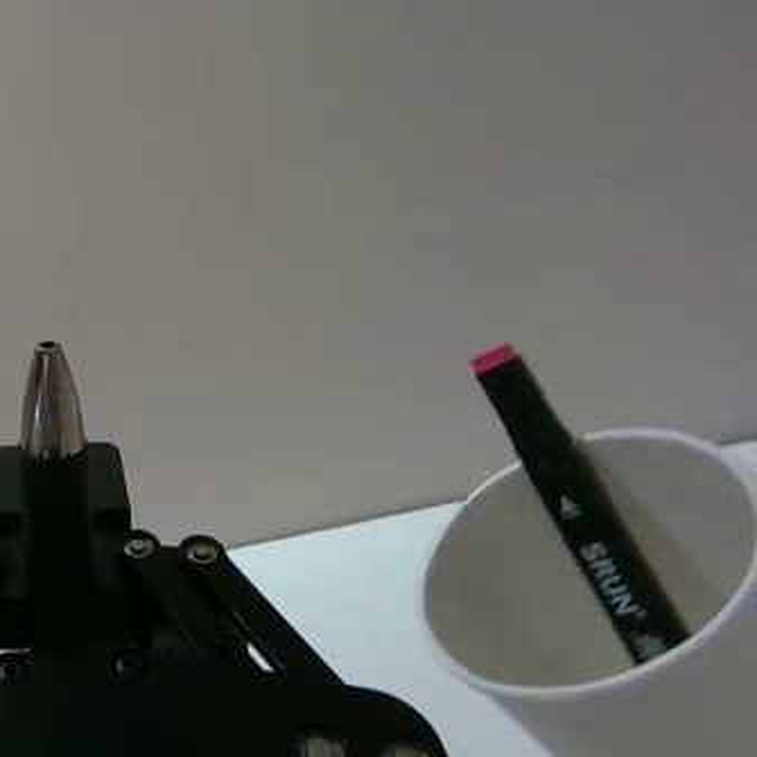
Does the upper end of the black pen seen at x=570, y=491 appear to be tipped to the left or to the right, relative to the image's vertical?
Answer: Left.
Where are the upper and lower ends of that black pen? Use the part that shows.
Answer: x=488, y=351 and x=668, y=655
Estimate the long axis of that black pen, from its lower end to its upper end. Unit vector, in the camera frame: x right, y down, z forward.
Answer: [-0.43, -0.90, 0.08]
